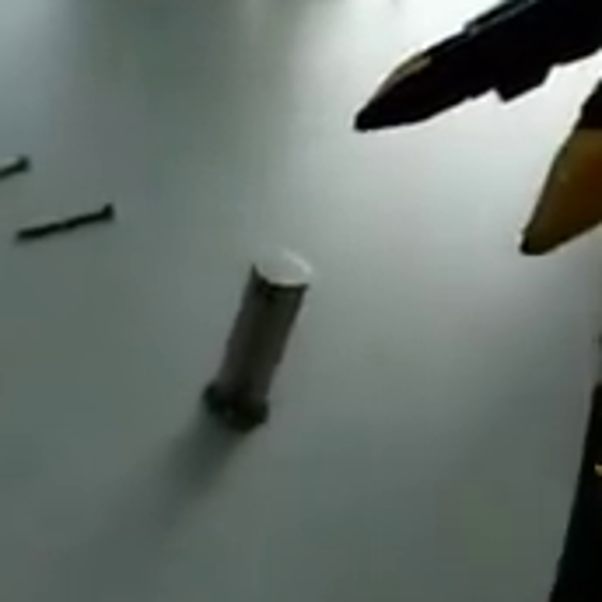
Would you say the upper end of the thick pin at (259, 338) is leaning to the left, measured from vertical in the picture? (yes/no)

No

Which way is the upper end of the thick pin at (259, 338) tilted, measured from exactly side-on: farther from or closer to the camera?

Closer to the camera

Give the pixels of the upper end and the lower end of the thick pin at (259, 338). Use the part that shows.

(288, 253) and (228, 422)

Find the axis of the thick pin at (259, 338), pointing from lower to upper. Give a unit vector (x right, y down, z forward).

x=0.27, y=-0.75, z=-0.60

